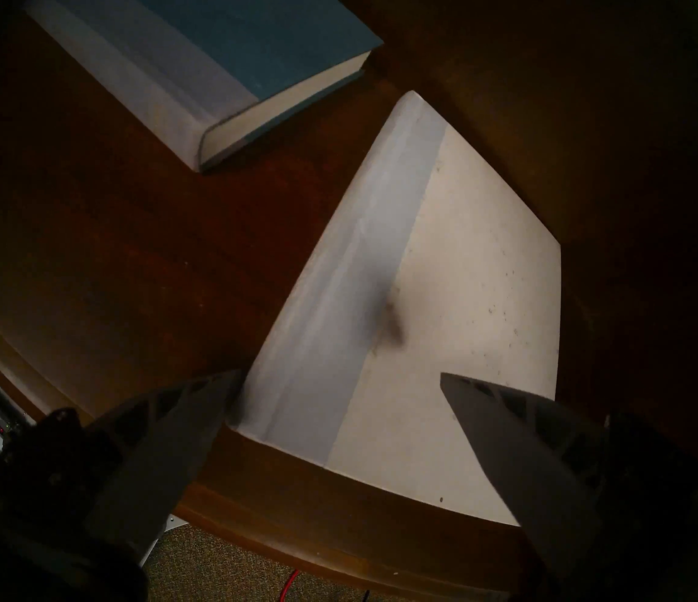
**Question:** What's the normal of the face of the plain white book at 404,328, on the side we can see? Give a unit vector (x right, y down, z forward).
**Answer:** x=0.50, y=-0.21, z=-0.84

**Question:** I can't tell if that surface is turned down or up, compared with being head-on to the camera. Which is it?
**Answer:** Up

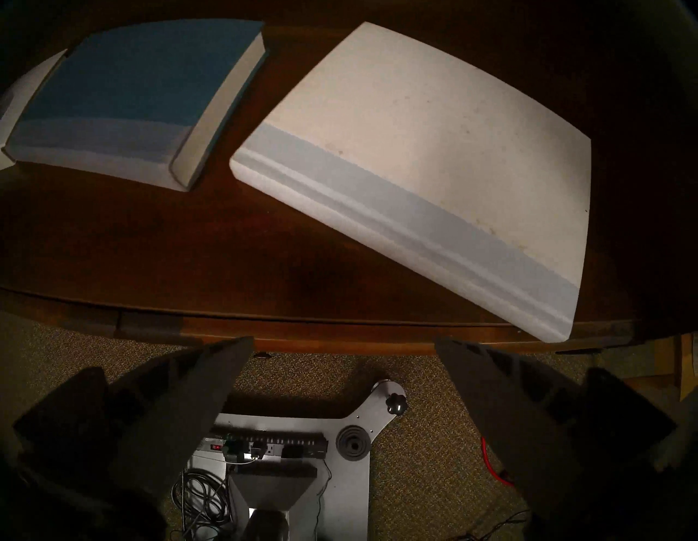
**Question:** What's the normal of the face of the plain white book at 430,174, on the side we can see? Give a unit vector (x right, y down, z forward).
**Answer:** x=0.09, y=-0.26, z=-0.96

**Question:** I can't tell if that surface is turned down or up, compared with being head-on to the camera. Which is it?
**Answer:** Up

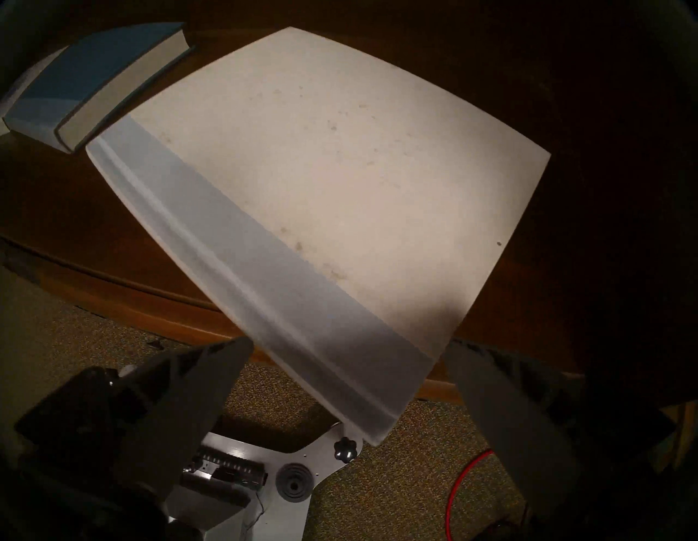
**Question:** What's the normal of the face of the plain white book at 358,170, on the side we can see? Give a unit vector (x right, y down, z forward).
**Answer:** x=0.07, y=-0.39, z=-0.92

